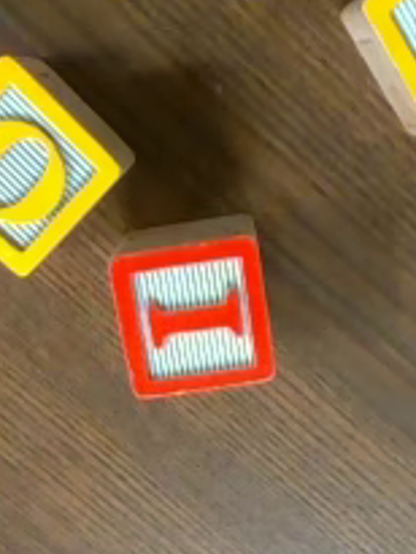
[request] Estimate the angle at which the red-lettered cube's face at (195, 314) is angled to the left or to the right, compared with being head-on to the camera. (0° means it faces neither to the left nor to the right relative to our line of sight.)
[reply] left by 2°
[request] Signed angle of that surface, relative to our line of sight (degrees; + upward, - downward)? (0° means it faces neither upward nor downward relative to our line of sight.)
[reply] -14
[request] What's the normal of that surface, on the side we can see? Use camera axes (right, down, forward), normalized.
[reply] [-0.02, 0.20, -0.98]
